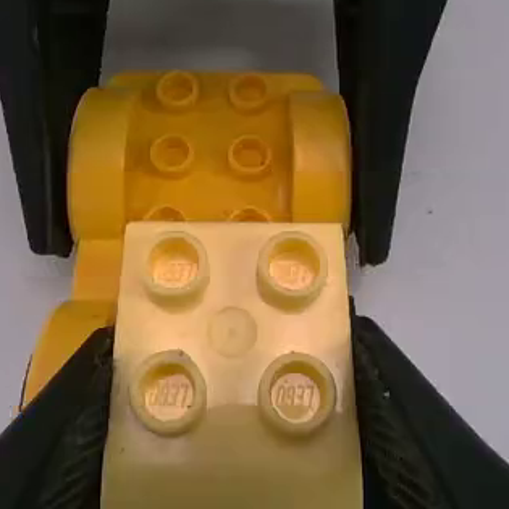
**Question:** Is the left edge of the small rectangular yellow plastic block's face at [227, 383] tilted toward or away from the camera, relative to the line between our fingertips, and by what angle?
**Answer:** 1 degree away from the camera

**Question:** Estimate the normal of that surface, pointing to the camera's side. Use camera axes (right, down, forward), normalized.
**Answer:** (0.02, -0.27, -0.96)

